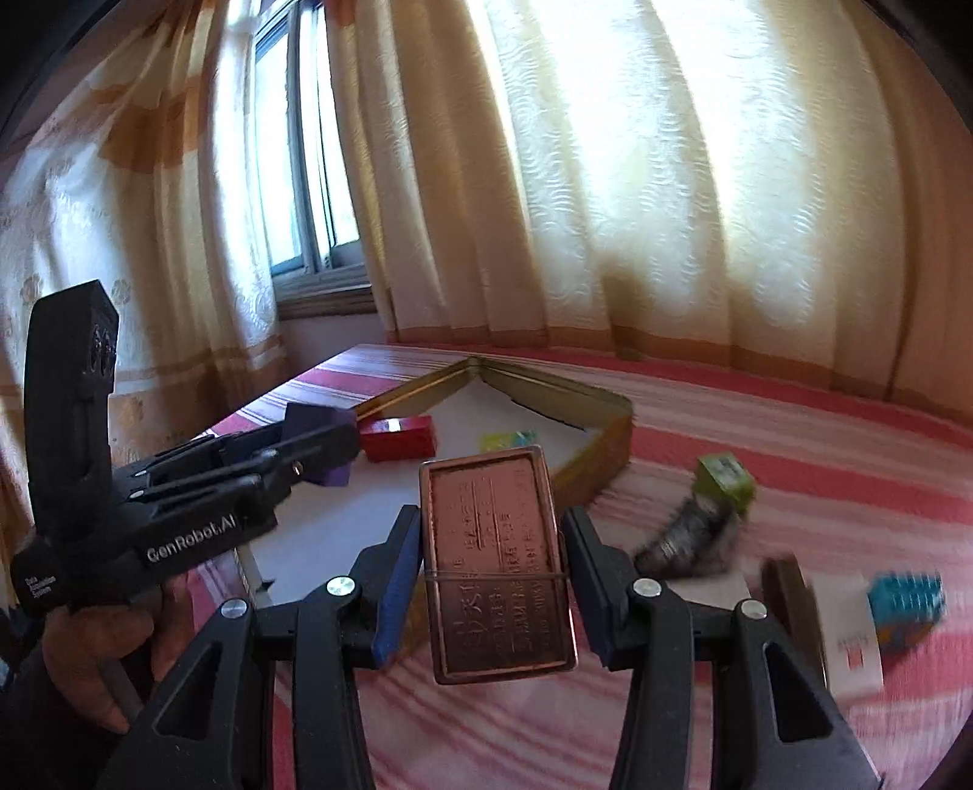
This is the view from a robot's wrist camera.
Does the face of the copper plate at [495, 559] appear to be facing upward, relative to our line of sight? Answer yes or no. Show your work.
Normal (right, down, forward): (-0.13, -0.63, -0.77)
Result: Yes.

